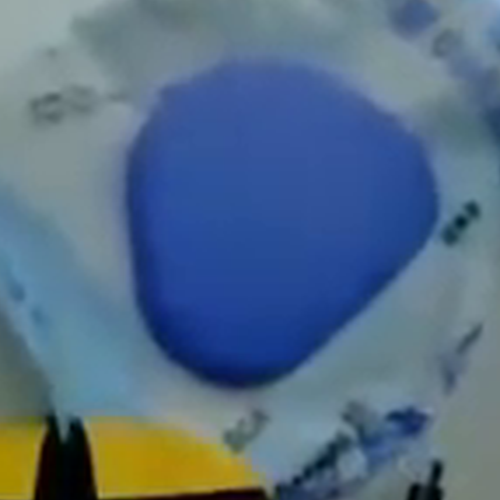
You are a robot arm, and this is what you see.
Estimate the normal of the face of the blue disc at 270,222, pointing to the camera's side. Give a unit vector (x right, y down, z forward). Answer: [0.60, -0.17, -0.78]
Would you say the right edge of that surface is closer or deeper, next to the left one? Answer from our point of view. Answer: Deeper.
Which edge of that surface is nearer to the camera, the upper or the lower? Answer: Lower.
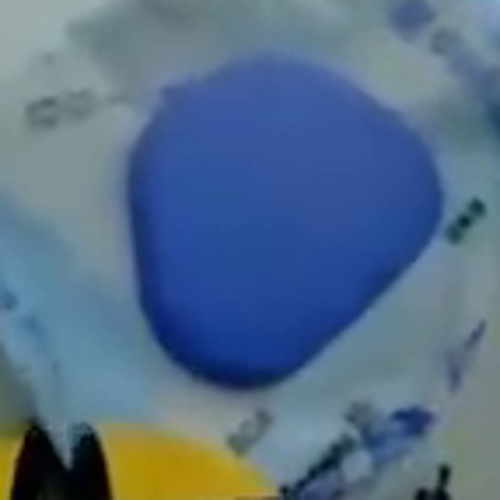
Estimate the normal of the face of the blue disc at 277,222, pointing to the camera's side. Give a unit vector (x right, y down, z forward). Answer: [0.56, -0.32, -0.76]
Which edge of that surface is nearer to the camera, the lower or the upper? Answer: Lower.
